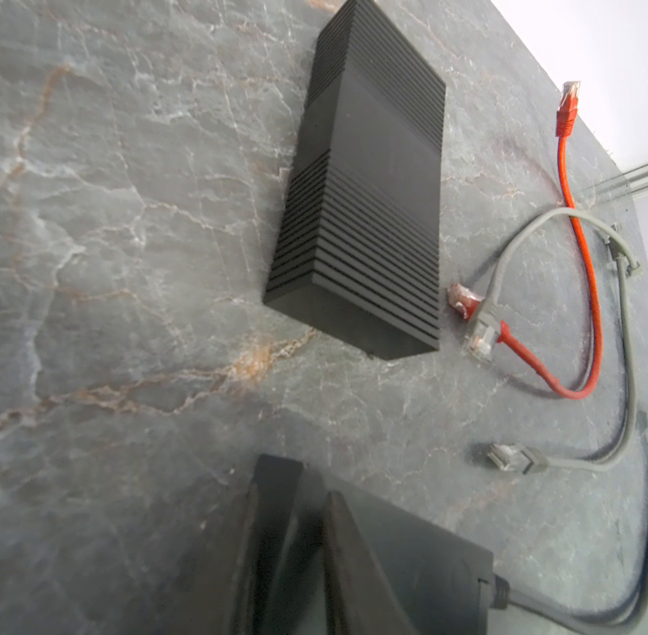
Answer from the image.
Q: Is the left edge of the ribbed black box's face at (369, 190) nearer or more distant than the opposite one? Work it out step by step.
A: Normal (right, down, forward): (0.65, -0.20, -0.73)
Result: Nearer
